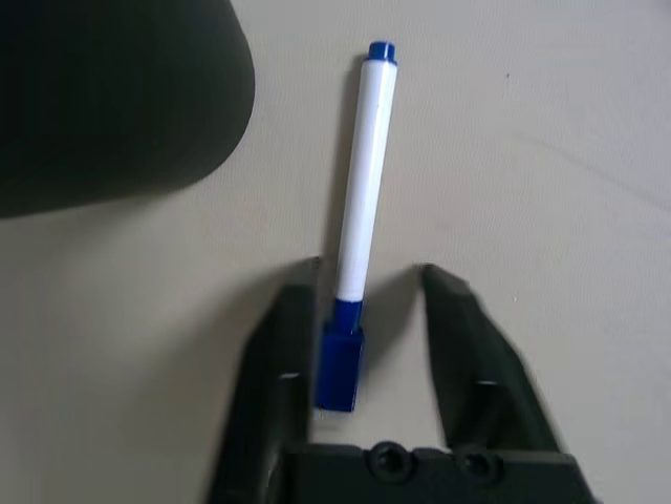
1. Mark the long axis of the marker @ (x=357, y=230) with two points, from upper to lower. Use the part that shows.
(x=383, y=41) and (x=332, y=410)
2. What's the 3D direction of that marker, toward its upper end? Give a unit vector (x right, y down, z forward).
(0.13, -0.98, -0.12)
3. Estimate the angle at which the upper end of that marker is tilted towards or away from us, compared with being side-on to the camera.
4° towards.
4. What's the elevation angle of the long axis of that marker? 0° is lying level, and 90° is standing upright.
1°.
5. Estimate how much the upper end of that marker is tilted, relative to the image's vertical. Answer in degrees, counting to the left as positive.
-8
